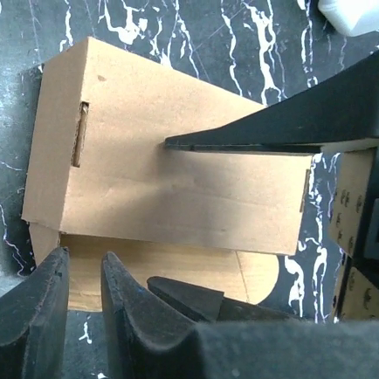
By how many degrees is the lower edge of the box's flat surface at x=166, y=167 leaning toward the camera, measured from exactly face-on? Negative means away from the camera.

-1

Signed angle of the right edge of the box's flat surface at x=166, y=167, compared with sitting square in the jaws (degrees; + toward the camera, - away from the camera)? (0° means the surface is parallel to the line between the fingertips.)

-29

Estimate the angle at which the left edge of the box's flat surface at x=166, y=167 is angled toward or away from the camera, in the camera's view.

toward by 41 deg

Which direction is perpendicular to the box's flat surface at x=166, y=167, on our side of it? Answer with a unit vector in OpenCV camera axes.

[0.69, 0.06, -0.72]

